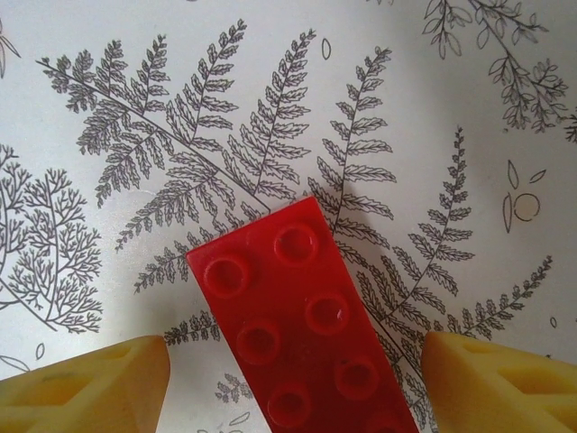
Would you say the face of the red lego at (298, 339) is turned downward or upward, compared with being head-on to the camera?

Downward

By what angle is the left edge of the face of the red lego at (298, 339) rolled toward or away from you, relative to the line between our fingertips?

1 degree away from me

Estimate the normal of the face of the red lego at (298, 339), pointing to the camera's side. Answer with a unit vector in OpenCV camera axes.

(-0.02, 0.07, -1.00)

